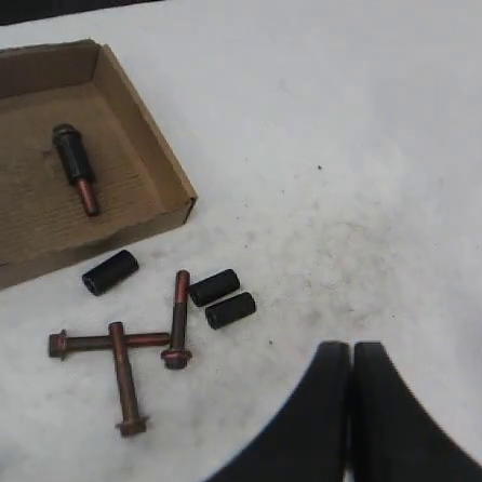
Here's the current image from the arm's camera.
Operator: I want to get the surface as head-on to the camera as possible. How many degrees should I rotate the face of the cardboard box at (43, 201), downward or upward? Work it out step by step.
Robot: Normal (right, down, forward): [0.24, -0.44, -0.87]
Result: Turn it 30° down.
